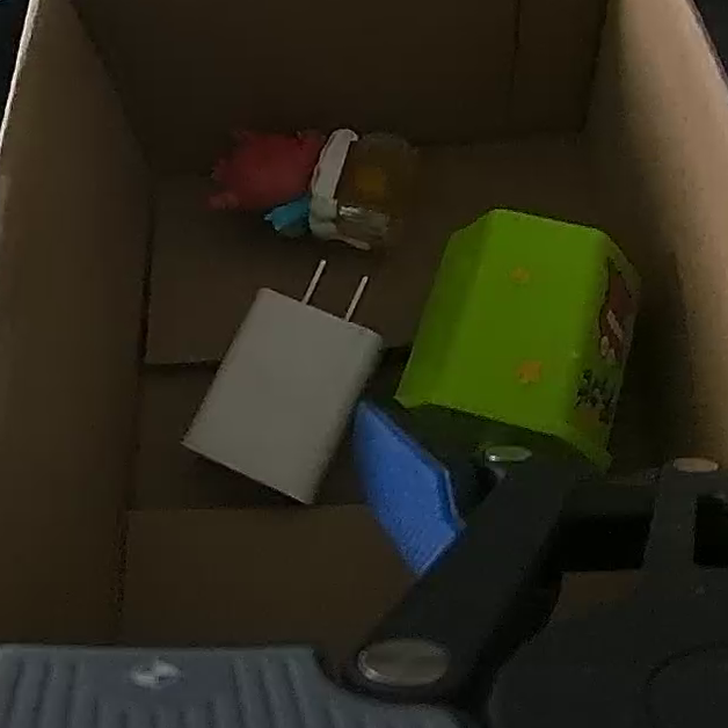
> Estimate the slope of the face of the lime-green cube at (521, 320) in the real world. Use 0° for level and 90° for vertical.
8°
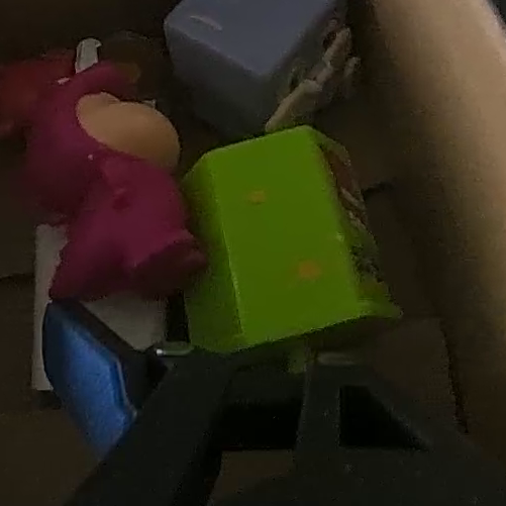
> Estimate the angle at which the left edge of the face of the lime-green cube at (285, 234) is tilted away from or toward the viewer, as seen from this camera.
1° away from the viewer
